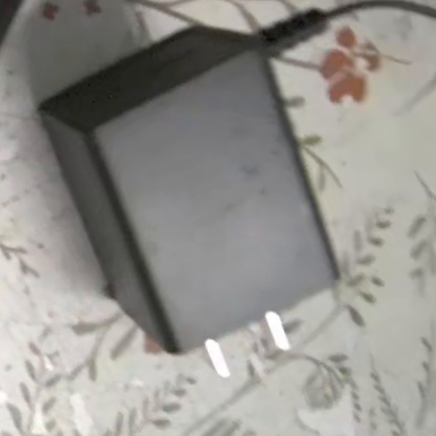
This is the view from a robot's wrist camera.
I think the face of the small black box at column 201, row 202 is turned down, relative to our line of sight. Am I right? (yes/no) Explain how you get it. Normal (right, down, forward): [0.53, 0.25, -0.81]
Result: Yes.
